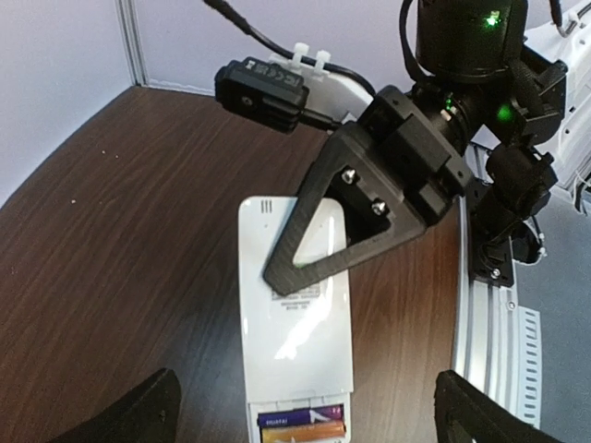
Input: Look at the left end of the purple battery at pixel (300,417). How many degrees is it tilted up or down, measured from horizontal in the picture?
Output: Down by 7°.
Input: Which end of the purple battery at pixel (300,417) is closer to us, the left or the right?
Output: The left end.
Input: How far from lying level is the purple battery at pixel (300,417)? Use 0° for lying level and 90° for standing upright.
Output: 4°.
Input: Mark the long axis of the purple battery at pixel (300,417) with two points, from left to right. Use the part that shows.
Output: (257,421) and (342,411)
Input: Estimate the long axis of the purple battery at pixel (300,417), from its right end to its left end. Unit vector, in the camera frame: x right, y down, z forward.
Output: x=-0.99, y=0.01, z=-0.17
